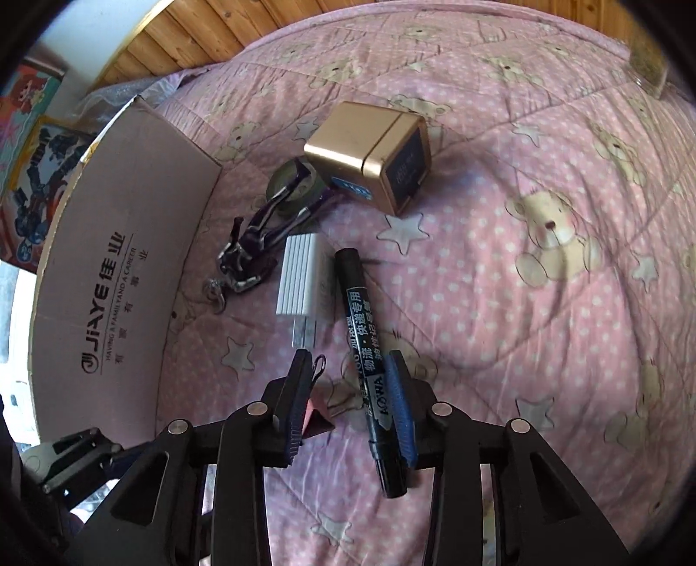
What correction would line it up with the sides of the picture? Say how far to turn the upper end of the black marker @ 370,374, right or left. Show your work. Ends: upper 345,248; lower 394,497
Result: Turn it 11° right
